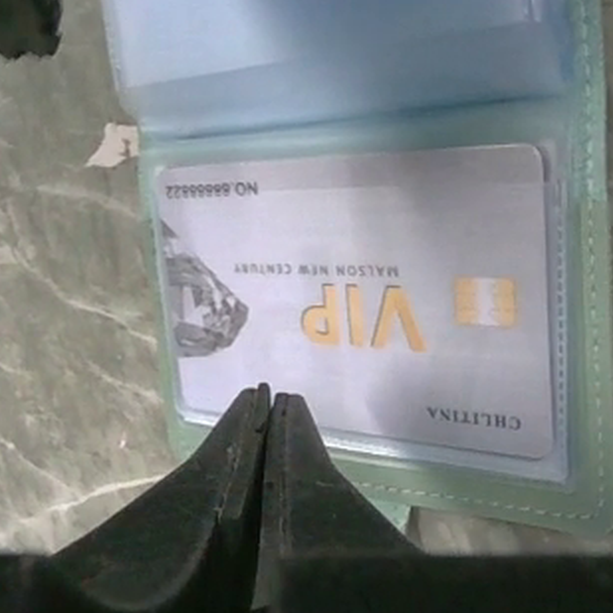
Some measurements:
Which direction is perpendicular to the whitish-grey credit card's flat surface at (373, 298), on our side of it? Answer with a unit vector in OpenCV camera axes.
(-0.51, 0.20, -0.84)

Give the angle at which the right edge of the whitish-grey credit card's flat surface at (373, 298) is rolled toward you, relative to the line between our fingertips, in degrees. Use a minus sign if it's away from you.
31

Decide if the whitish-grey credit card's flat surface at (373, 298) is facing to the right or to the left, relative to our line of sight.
left

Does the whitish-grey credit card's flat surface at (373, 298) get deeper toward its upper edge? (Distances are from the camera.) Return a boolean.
false

